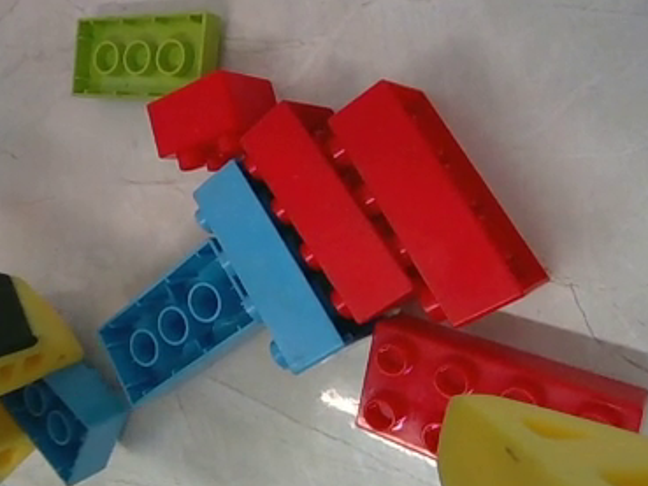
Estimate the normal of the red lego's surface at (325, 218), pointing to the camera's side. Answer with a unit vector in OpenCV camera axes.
x=-0.43, y=0.07, z=-0.90
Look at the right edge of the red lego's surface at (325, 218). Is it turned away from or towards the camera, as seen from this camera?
towards
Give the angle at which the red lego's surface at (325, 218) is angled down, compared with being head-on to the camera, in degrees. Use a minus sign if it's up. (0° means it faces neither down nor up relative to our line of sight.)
2
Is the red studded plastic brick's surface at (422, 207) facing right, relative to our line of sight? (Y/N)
N
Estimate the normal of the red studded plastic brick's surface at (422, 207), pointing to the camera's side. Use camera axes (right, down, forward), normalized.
x=-0.41, y=0.06, z=-0.91
